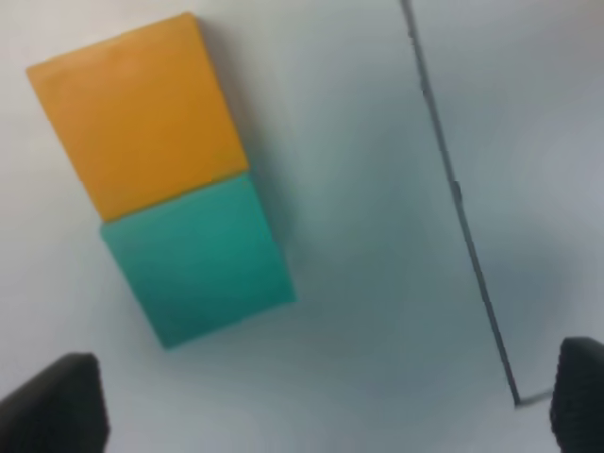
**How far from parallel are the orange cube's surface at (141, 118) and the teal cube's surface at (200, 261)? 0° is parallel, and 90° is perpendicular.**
7 deg.

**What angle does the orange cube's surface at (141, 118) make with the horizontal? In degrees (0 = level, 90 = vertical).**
2 deg.

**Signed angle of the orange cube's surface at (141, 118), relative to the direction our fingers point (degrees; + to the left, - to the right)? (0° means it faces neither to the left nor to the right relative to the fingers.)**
-7

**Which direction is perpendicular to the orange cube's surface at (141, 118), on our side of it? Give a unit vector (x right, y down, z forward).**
x=0.15, y=0.28, z=-0.95

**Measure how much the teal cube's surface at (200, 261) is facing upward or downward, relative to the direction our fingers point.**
Down by 1 deg.

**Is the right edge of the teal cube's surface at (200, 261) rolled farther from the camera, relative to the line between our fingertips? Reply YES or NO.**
YES

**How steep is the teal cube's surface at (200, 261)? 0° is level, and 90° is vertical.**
8 deg.

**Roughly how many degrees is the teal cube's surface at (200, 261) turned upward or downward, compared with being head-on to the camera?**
Down by 27 deg.

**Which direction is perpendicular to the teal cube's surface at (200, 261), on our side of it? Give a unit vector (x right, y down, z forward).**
x=0.18, y=0.40, z=-0.90

